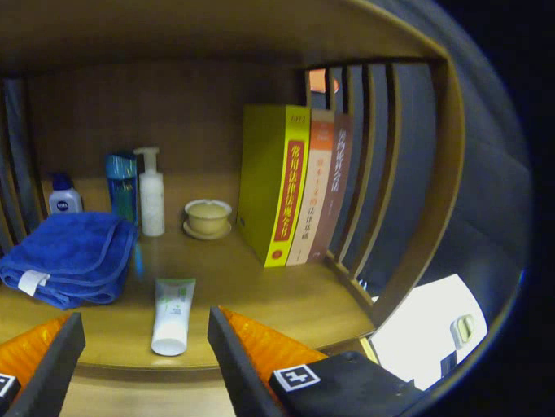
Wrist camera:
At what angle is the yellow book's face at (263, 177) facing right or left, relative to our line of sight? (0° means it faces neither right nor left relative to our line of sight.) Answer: left by 66 deg
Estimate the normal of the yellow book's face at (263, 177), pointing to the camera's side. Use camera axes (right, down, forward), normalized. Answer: (-0.89, 0.04, -0.45)
